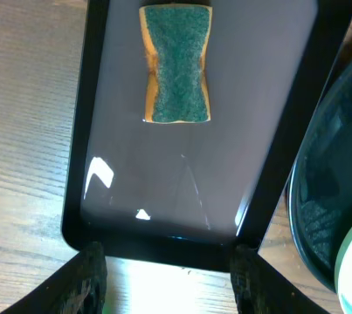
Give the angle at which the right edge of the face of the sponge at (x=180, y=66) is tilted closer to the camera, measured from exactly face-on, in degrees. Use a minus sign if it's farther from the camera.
-7
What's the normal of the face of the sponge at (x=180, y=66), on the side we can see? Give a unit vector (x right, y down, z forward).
x=0.11, y=0.33, z=-0.94
